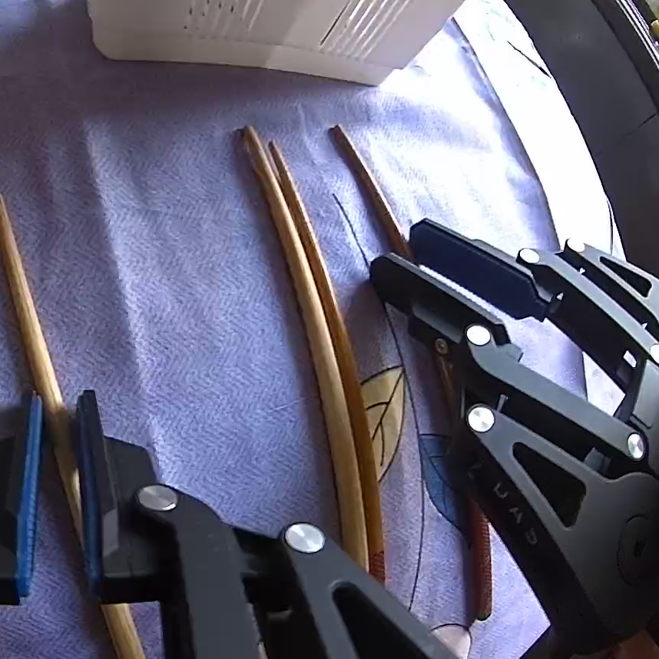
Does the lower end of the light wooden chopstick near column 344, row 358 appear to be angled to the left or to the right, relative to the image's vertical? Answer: right
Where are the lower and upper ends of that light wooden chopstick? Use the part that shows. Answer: column 378, row 584 and column 269, row 141
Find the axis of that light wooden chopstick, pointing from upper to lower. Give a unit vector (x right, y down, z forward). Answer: [0.29, 0.96, -0.01]
